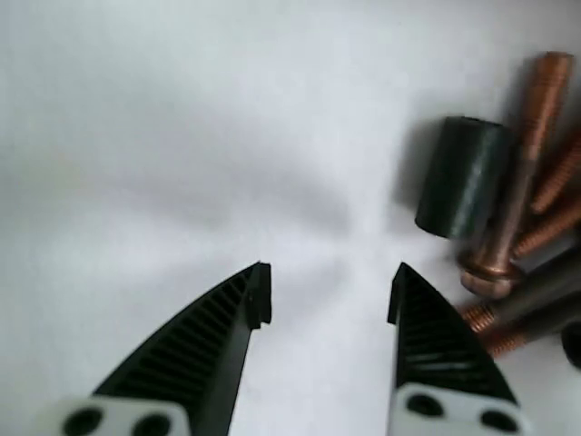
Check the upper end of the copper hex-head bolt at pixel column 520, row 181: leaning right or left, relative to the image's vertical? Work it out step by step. Ends: upper column 559, row 52; lower column 483, row 296
Result: Right
